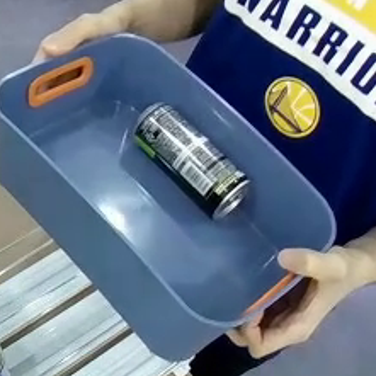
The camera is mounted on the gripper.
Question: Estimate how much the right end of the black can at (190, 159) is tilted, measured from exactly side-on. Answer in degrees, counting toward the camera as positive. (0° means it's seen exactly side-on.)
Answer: 19

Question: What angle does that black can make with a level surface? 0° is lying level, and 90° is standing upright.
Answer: 1°

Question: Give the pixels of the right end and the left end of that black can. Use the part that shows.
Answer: (236, 205) and (141, 114)

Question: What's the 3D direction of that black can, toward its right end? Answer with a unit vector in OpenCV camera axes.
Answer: x=0.68, y=0.67, z=-0.29

